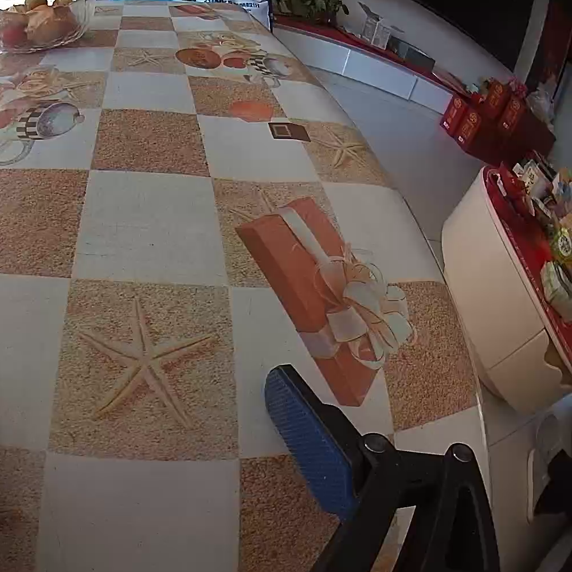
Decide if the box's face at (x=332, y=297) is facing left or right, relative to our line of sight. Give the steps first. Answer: Normal (right, down, forward): [0.33, -0.53, -0.78]
Result: Right.
